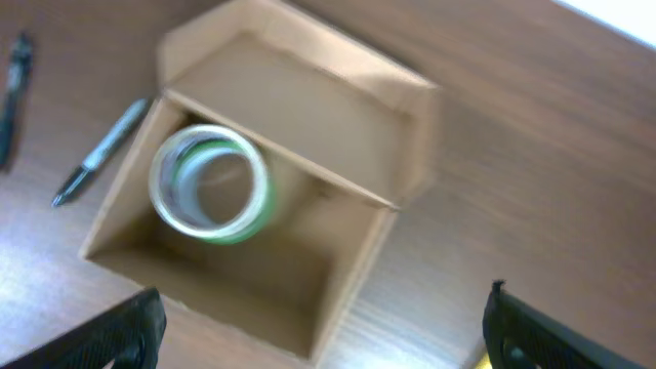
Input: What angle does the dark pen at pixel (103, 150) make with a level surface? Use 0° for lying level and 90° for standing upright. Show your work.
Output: Ends: lower (54, 207); upper (147, 99)
Axis, upper to lower (right, down, forward): [-0.64, 0.77, -0.05]
Up: [0.07, 0.01, -1.00]
Result: 1 degree.
